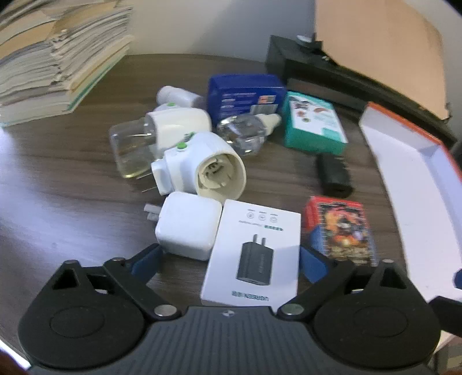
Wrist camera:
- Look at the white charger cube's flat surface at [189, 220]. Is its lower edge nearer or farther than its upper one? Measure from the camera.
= Nearer.
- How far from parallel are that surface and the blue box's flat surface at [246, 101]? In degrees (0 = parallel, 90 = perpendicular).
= 87 deg.
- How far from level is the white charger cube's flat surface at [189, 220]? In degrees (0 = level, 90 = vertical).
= 6 deg.
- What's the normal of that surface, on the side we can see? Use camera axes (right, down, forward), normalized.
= [0.06, -0.55, -0.84]
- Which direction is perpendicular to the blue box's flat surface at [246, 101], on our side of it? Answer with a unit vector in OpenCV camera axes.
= [0.34, 0.77, -0.54]
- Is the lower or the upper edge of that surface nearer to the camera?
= Upper.
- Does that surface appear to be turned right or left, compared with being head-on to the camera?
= Right.
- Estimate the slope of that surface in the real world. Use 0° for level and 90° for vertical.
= 90 deg.
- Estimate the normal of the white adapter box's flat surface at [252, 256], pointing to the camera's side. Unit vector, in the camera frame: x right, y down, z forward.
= [0.05, -0.65, -0.76]
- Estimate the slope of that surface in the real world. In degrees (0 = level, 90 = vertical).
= 5 deg.
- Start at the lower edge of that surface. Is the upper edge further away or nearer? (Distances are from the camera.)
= Further away.
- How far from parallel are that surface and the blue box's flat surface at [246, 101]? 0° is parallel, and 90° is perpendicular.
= 86 deg.
